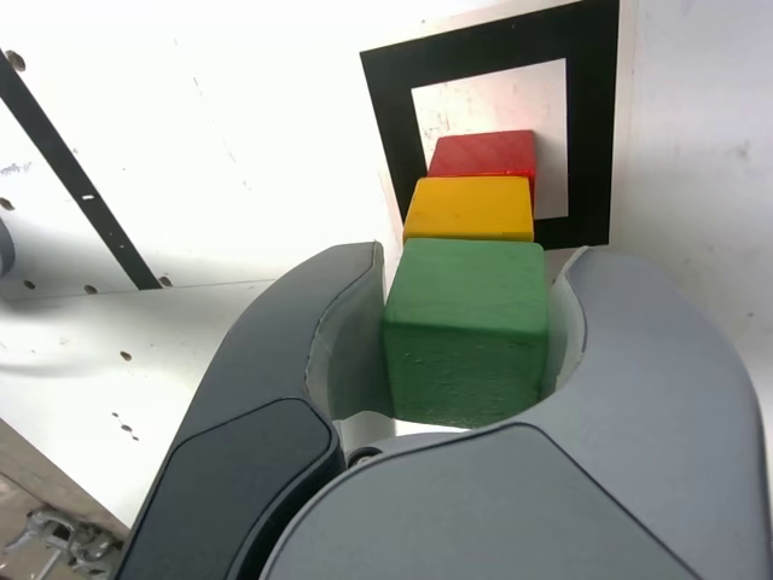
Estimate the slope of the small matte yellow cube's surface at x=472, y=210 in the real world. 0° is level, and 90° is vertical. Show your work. Normal (right, down, forward): [-0.13, -0.76, -0.64]
Up: [-0.19, 0.63, -0.75]
Result: 88 degrees.
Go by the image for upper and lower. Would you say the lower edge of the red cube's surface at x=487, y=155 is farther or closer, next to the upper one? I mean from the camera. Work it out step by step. Normal (right, down, forward): [-0.14, -0.77, -0.62]
Result: Closer.
